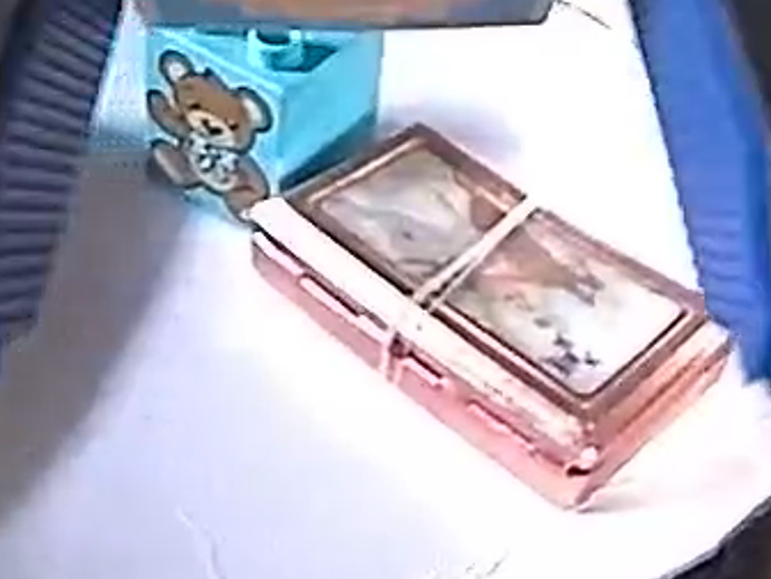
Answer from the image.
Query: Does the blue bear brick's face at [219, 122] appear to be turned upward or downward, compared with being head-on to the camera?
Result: Down
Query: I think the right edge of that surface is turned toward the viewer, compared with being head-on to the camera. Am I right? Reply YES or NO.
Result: YES
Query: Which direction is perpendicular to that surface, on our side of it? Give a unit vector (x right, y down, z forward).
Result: (-0.55, 0.55, -0.62)
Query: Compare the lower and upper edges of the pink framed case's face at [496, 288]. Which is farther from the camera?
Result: Upper
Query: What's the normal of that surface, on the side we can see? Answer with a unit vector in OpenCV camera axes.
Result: (0.11, -0.66, -0.74)
